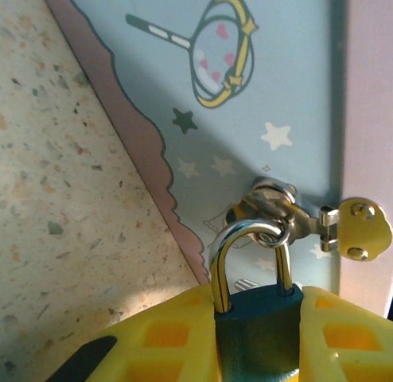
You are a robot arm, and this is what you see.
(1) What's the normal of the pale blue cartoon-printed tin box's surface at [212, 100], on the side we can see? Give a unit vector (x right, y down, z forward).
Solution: (-0.47, 0.69, -0.56)
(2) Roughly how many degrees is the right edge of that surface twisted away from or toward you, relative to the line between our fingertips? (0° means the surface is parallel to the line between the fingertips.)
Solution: Toward by 20°
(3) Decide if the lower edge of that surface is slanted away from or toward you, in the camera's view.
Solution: Away
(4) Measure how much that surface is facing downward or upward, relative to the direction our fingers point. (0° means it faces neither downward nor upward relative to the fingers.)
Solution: Down by 20°
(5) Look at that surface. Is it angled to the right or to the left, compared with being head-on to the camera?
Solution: Left
